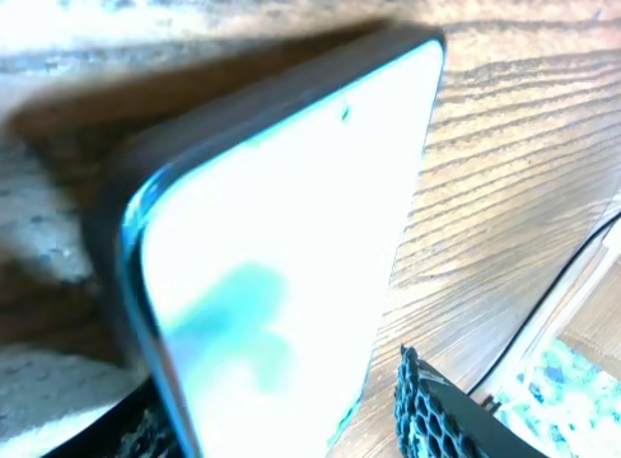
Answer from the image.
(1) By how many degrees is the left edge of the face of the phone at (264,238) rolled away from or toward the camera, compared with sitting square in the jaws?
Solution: 47 degrees toward
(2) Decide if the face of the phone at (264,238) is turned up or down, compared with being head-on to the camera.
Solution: down
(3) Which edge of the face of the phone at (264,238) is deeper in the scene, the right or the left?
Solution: right
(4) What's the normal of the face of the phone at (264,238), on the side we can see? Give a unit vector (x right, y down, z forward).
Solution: (0.73, 0.43, -0.53)
